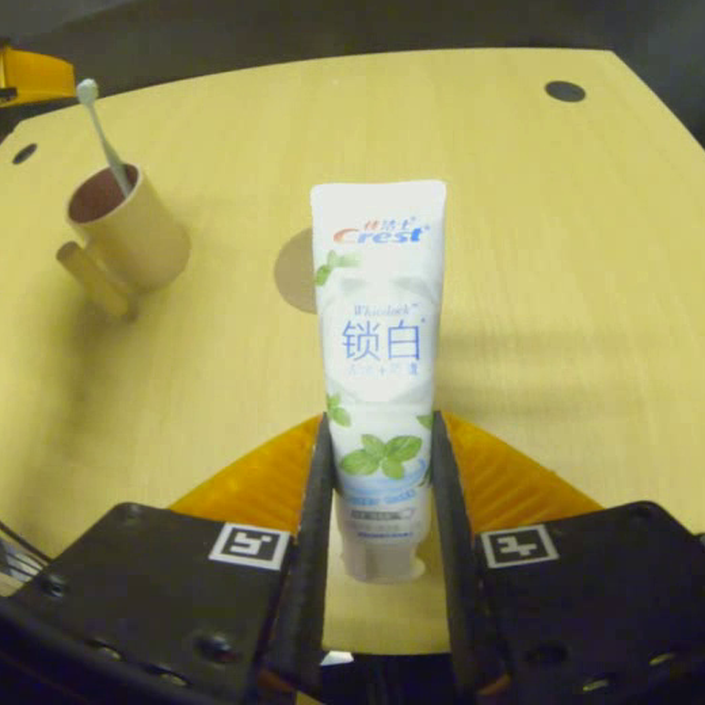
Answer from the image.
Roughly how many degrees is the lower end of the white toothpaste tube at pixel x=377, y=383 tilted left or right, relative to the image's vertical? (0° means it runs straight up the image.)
1° right
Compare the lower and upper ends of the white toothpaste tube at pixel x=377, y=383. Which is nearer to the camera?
upper
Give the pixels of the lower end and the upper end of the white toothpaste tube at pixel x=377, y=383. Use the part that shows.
x=381, y=581 and x=376, y=180
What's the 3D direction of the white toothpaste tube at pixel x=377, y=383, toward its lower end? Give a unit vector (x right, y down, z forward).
(0.02, 0.94, 0.35)
